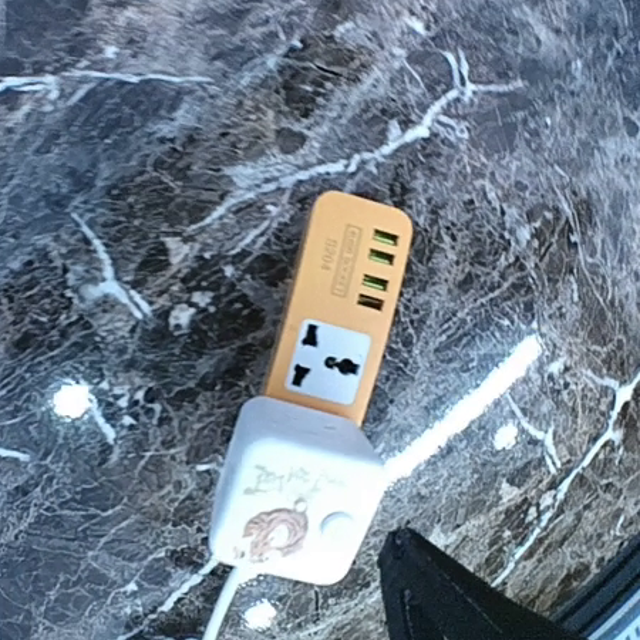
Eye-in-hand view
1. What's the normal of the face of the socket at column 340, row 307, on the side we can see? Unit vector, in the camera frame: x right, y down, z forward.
(0.14, 0.05, -0.99)
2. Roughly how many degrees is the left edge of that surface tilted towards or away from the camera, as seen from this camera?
10° towards
